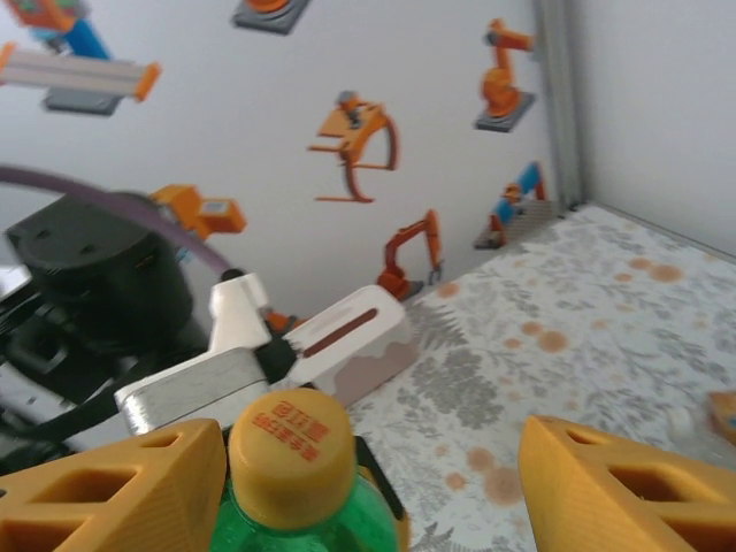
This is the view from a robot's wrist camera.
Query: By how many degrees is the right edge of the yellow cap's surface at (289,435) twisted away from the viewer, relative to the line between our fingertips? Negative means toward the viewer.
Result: 6
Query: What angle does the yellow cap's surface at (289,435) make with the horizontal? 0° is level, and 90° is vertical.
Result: 27 degrees
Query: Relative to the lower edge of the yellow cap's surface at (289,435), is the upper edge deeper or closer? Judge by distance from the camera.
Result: deeper
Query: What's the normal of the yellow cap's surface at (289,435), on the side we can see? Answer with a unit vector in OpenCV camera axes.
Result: x=0.09, y=-0.71, z=-0.70
